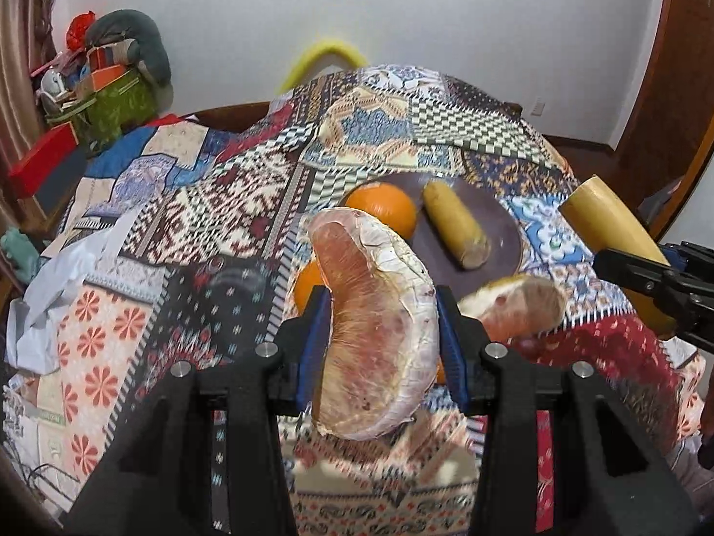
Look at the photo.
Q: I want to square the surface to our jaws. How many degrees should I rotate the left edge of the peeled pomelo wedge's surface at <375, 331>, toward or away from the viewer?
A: turn it 22 degrees toward the viewer
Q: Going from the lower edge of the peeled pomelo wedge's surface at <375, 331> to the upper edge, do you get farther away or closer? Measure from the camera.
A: farther away
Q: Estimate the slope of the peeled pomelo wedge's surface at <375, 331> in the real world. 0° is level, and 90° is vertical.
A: 32 degrees
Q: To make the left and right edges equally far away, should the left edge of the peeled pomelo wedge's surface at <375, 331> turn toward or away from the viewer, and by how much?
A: turn it 23 degrees toward the viewer
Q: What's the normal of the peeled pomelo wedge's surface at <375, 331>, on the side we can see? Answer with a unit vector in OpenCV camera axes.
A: [-0.43, -0.33, -0.84]
